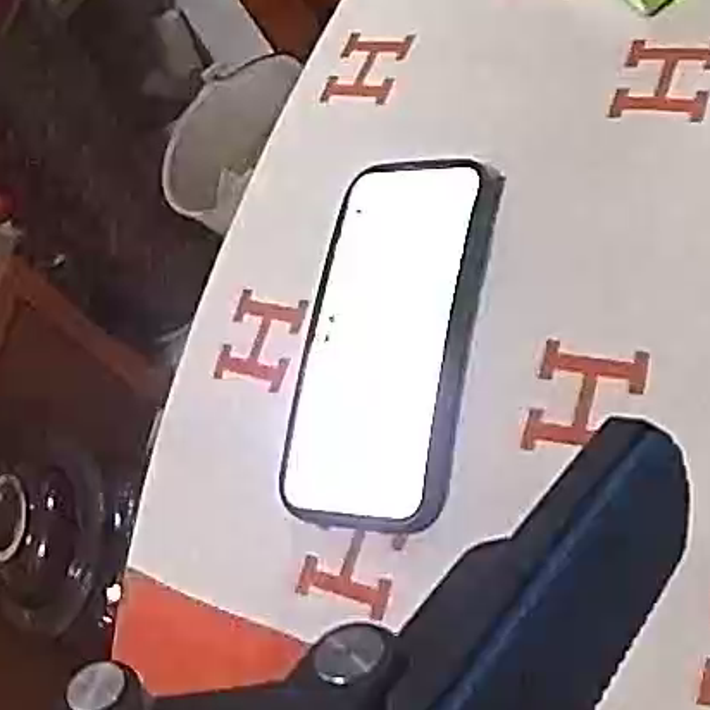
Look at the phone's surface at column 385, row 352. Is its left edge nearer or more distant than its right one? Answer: more distant
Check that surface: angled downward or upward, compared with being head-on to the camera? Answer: upward
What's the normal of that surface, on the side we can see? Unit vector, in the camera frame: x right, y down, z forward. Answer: x=-0.53, y=-0.41, z=-0.74
